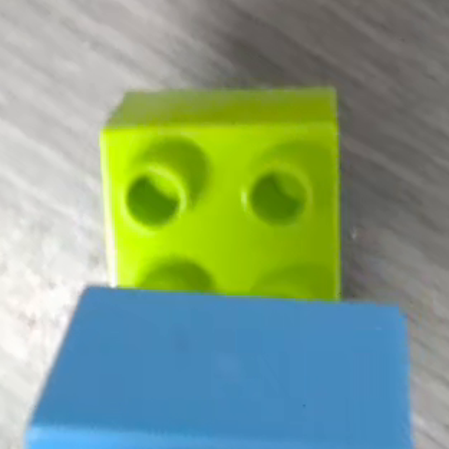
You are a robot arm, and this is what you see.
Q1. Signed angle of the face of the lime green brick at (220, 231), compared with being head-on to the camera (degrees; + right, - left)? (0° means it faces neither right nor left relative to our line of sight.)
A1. 1

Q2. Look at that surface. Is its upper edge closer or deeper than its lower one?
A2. closer

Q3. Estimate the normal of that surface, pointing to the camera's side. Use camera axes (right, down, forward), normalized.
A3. [0.02, 0.40, -0.92]

